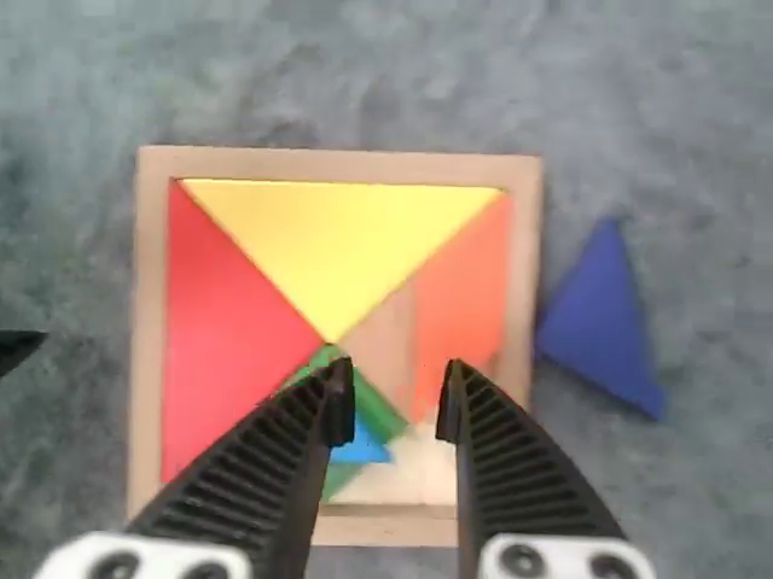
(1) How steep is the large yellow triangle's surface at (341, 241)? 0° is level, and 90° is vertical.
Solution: 1°
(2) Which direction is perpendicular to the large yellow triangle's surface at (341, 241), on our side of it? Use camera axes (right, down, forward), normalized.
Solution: x=-0.02, y=0.03, z=-1.00
